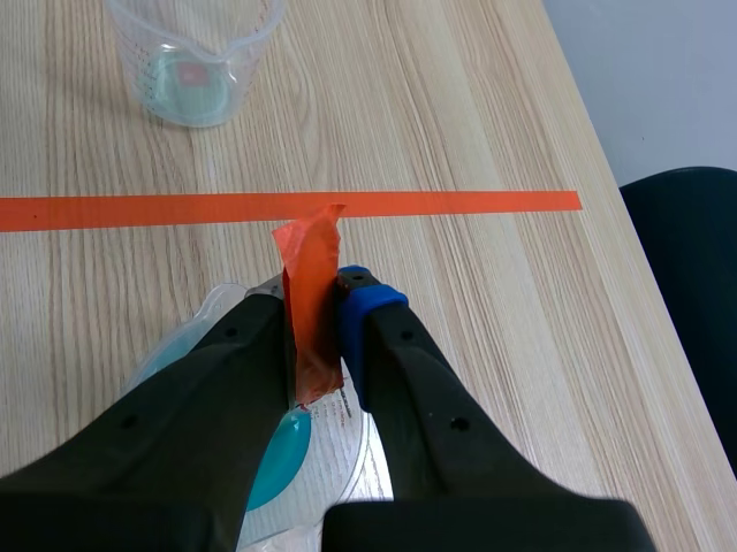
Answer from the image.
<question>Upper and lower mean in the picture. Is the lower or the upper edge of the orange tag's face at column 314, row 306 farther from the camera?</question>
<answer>Lower.</answer>
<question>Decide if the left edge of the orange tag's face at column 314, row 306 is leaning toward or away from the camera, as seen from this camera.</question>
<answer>Toward.</answer>
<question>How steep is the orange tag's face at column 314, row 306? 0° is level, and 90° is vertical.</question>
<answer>42°.</answer>
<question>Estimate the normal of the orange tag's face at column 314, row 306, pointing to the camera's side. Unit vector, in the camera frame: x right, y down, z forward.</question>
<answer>x=0.81, y=0.16, z=-0.57</answer>
